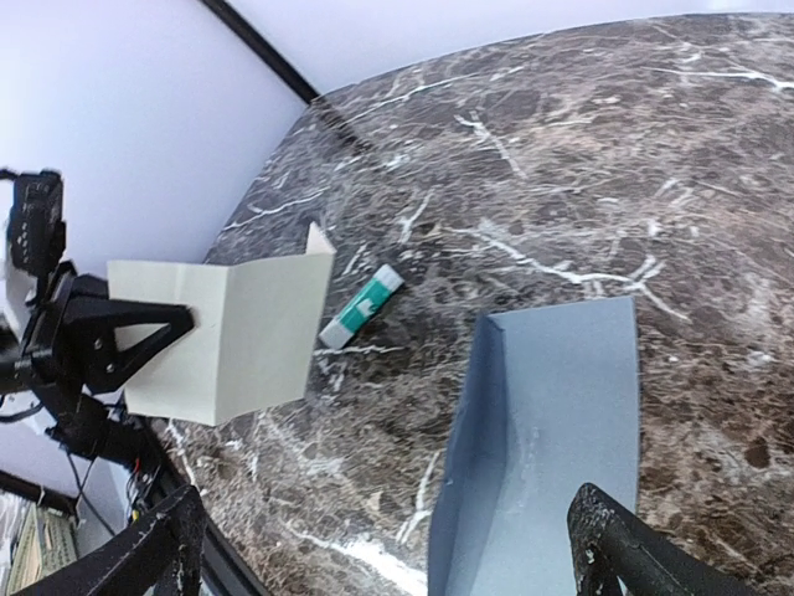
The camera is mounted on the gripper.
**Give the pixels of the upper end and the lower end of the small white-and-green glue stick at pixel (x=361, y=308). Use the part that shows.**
(x=396, y=272) and (x=326, y=344)

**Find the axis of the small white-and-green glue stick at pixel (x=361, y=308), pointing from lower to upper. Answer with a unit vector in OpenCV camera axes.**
[0.70, -0.72, -0.02]

